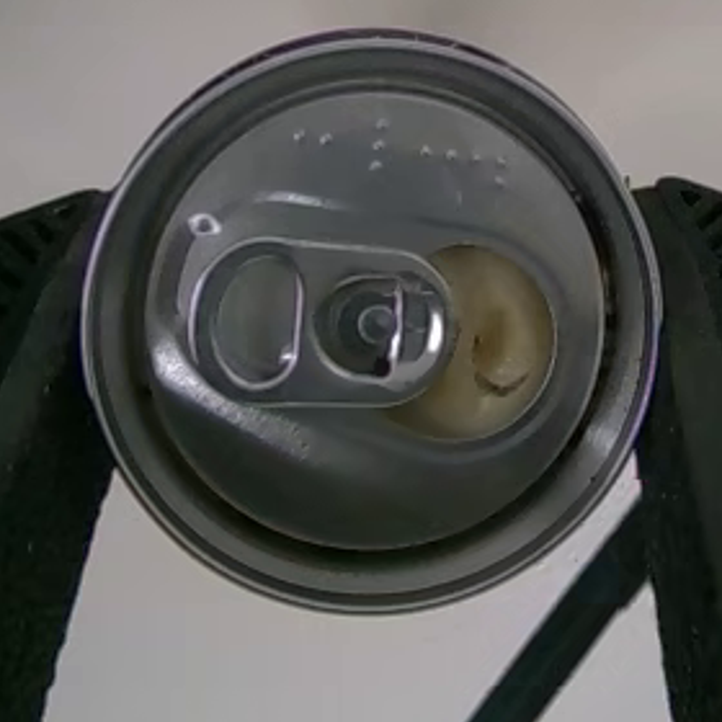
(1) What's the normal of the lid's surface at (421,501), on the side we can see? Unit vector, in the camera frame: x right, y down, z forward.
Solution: x=-0.07, y=0.06, z=-1.00
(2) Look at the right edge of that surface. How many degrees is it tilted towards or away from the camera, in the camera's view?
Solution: 1° towards.
